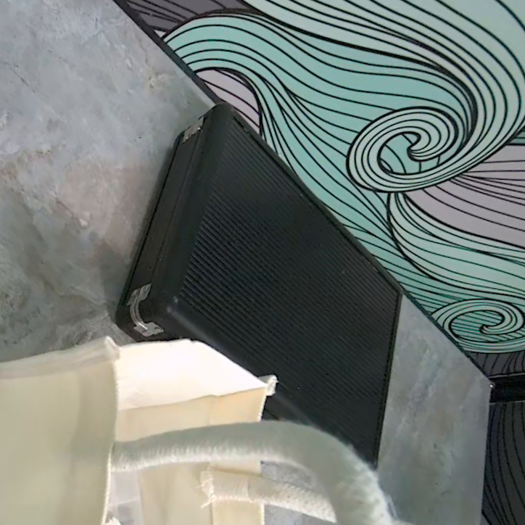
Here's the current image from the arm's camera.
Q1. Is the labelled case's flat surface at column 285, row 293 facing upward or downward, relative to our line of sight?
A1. upward

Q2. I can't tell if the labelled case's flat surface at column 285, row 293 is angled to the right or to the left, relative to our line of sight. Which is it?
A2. to the right

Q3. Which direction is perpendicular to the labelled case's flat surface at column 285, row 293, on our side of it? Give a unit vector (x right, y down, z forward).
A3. [0.79, -0.27, -0.55]

